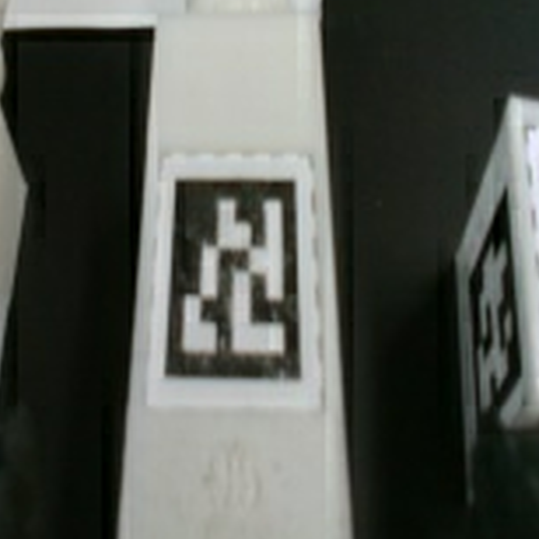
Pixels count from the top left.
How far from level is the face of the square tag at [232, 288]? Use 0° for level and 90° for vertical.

1 degree

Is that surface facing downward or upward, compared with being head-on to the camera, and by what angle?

Up by 29 degrees

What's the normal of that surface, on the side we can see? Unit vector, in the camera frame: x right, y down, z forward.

[0.02, -0.50, -0.87]

